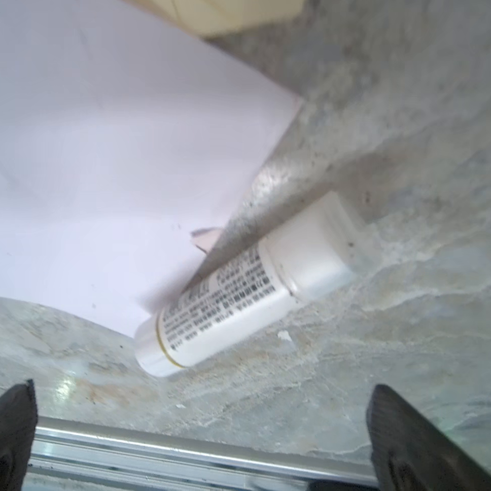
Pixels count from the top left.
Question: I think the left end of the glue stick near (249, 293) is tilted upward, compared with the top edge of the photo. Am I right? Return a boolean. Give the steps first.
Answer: Ends: left (138, 364); right (360, 221)
Result: false

